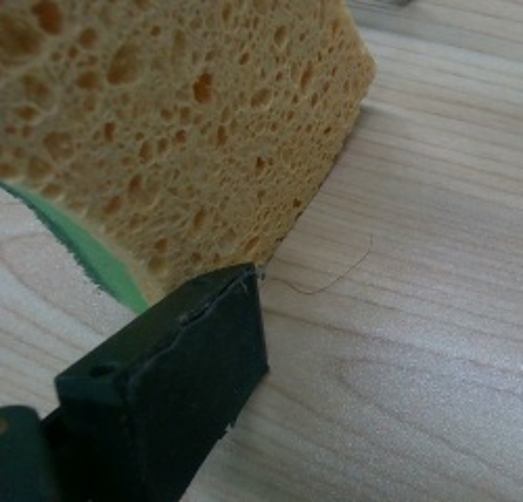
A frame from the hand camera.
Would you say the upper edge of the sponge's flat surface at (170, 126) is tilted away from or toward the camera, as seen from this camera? toward the camera
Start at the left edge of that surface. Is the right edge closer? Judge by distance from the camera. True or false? false
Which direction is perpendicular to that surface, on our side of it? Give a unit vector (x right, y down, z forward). [0.74, 0.36, -0.57]
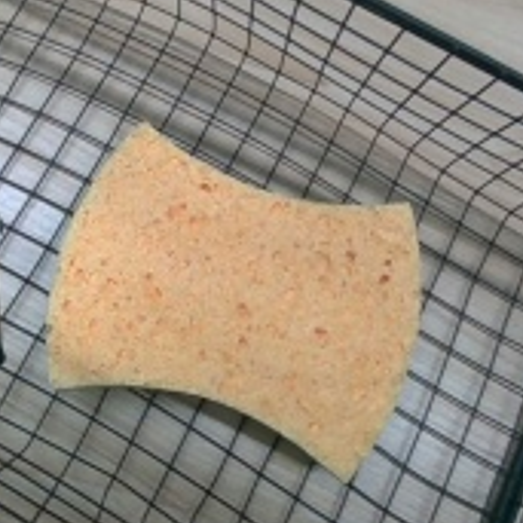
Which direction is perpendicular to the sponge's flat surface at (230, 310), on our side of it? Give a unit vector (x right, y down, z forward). [0.14, -0.20, -0.97]
